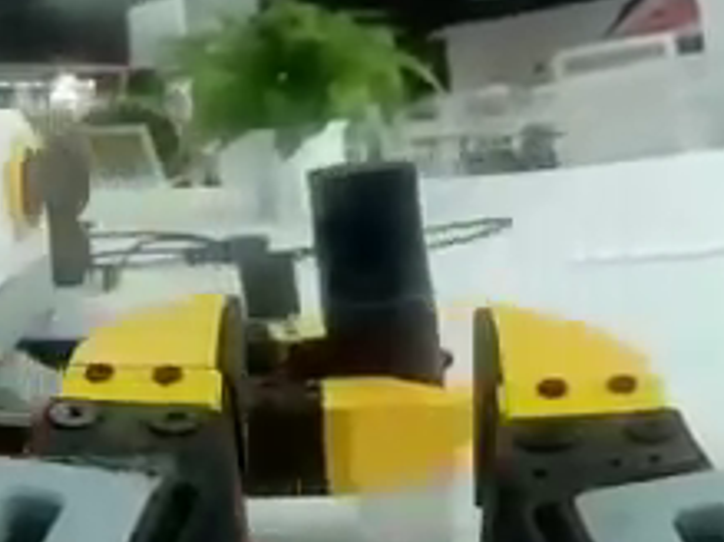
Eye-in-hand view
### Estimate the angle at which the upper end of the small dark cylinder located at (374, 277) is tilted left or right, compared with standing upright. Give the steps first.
Ends: upper (361, 163); lower (387, 390)
Axis, lower to upper (right, down, forward): (-0.10, -0.98, -0.17)
Up: (-0.12, -0.96, -0.27)
Result: Right by 1°.

